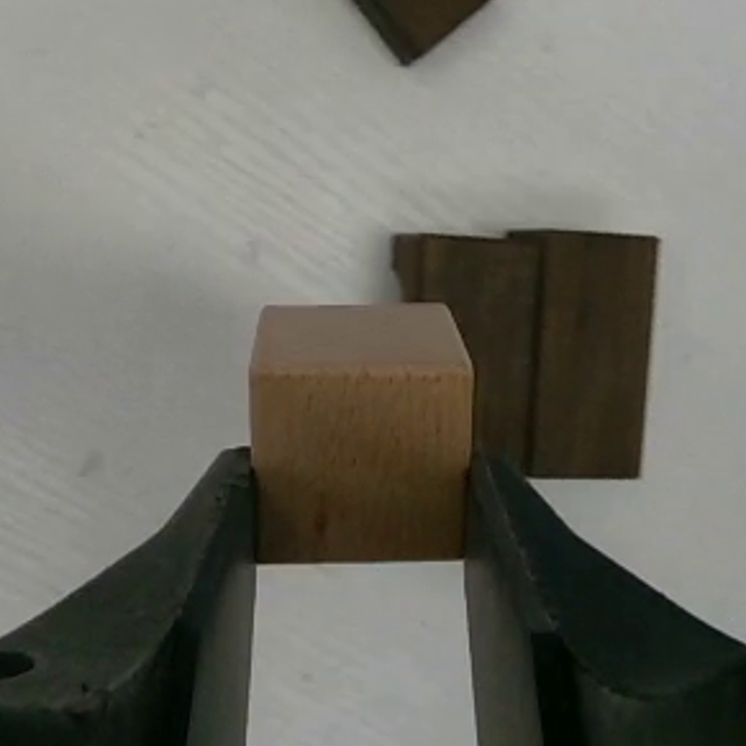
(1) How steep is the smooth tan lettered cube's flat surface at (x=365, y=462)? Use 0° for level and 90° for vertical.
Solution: 14°.
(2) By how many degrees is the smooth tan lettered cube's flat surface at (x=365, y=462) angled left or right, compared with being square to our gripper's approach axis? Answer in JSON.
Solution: {"direction": "right", "degrees": 4}
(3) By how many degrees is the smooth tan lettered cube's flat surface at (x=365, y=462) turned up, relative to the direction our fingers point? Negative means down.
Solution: 35
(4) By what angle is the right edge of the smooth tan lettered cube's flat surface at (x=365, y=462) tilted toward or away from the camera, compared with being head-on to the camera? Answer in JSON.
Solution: {"direction": "away", "degrees": 3}
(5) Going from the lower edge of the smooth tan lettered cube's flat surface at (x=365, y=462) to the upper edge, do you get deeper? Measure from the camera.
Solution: Nope.
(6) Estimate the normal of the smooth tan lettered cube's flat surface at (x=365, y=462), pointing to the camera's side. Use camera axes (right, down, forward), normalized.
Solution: (0.05, 0.31, -0.95)
